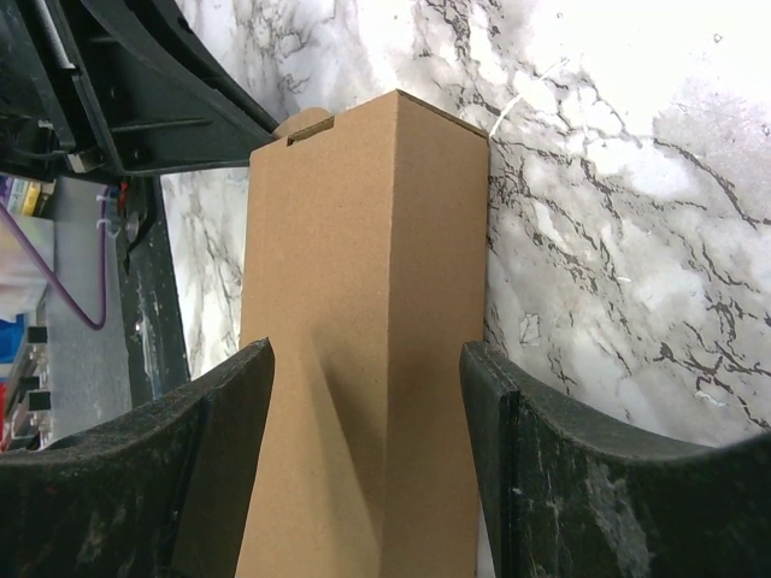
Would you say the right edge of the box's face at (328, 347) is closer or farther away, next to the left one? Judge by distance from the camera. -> closer
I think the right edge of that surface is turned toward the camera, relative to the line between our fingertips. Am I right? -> yep
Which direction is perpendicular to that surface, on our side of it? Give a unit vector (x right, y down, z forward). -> (-0.71, -0.07, -0.70)
